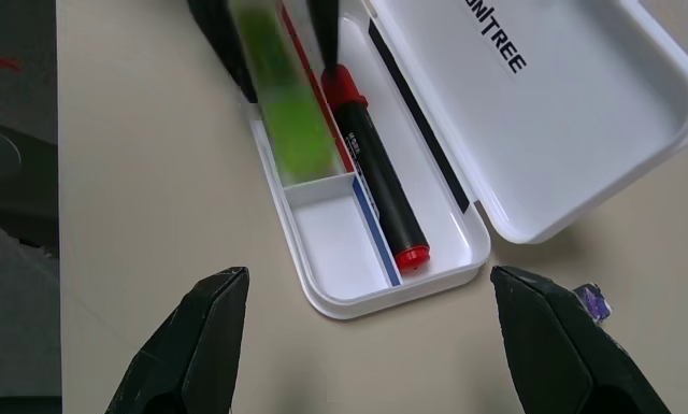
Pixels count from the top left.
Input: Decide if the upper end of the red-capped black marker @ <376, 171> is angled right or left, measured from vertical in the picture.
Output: left
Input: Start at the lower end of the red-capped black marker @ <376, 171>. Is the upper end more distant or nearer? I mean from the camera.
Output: more distant
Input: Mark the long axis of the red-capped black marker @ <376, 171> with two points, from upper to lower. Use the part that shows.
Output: <329, 68> and <420, 267>
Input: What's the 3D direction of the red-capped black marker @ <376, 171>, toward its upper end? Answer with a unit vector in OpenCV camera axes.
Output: [-0.33, -0.81, 0.48]
